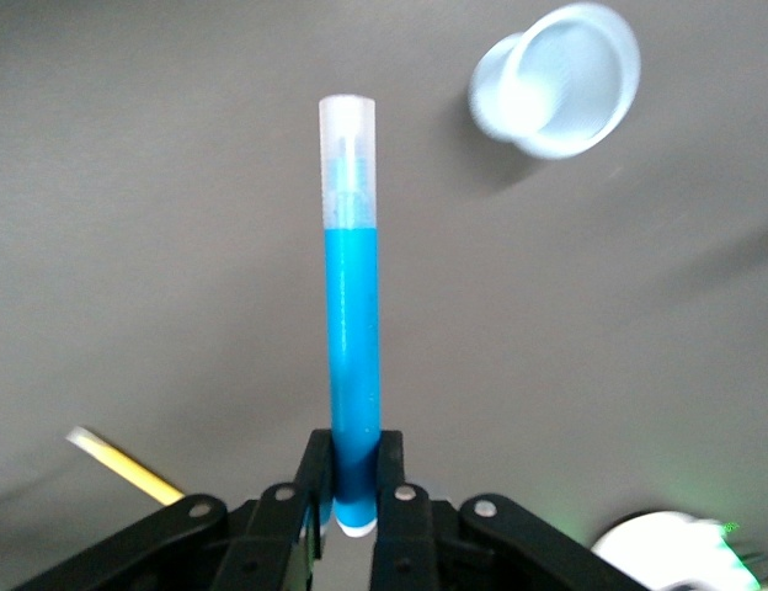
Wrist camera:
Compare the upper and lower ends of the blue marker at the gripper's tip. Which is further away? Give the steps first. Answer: Ends: upper (346,95); lower (358,536)
Axis, lower to upper (right, down, forward): (-0.02, -0.99, -0.16)
Result: lower
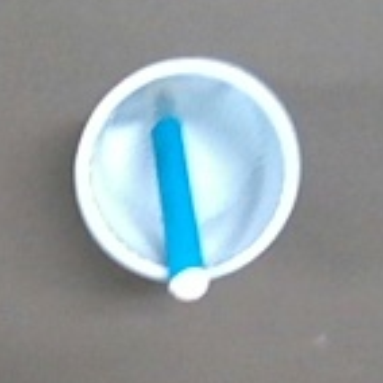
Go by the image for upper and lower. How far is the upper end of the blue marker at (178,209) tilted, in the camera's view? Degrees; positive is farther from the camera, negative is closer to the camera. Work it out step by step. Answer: Ends: upper (164,117); lower (192,300)
Axis, lower to upper (right, down, forward): (-0.12, -0.69, 0.71)
Result: 45
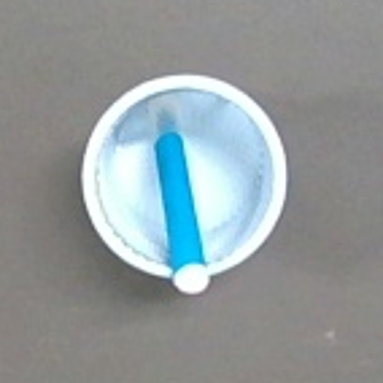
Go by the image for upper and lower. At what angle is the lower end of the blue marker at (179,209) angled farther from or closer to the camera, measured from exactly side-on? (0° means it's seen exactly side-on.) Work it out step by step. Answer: Ends: lower (193,293); upper (166,124)
Axis, upper to lower (right, down, forward): (0.12, 0.66, -0.74)
Result: closer by 48°
